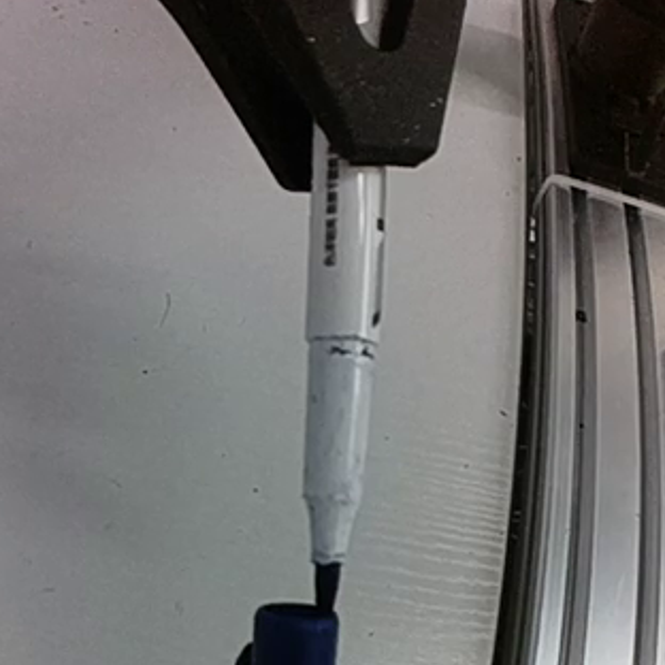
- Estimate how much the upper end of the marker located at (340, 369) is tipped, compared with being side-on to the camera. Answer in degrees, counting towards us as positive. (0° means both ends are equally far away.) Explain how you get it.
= Ends: upper (351, 130); lower (326, 608)
Axis, lower to upper (right, down, forward): [0.05, -0.99, 0.11]
Result: -4
